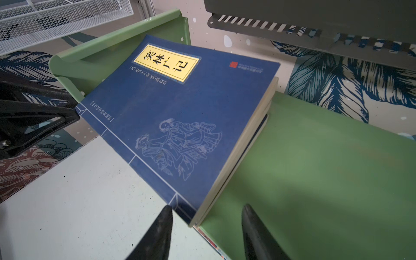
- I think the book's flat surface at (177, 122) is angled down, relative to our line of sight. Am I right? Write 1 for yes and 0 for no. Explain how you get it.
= Normal (right, down, forward): [-0.26, -0.43, -0.86]
Result: 0
